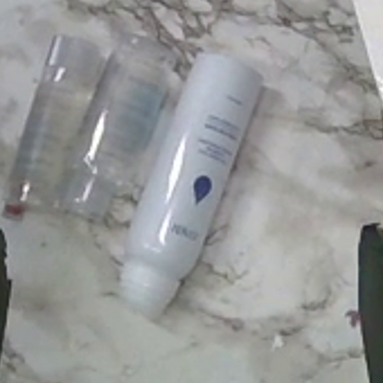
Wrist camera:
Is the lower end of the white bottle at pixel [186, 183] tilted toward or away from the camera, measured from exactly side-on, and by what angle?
toward by 6°
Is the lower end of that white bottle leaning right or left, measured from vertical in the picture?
left
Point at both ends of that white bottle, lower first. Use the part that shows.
[139, 311] and [232, 57]
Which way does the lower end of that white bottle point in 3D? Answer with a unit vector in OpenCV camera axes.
[-0.34, 0.93, -0.10]
